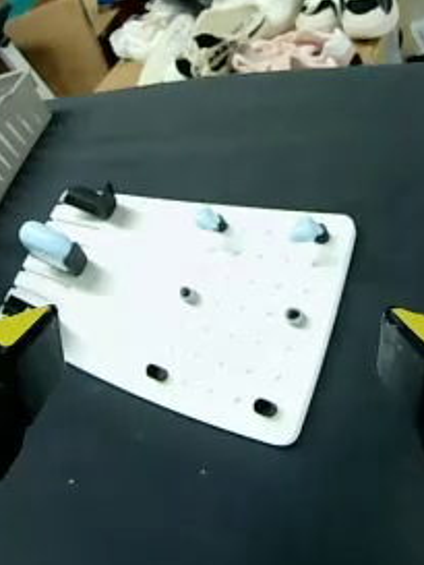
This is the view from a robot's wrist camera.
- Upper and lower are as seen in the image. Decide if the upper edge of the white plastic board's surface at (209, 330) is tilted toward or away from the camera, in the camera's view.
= Away from the camera.
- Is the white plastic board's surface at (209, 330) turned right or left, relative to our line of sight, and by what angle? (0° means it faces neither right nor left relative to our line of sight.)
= 26 degrees left.
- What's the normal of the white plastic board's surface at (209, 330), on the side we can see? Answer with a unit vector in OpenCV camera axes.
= [-0.41, -0.41, -0.81]
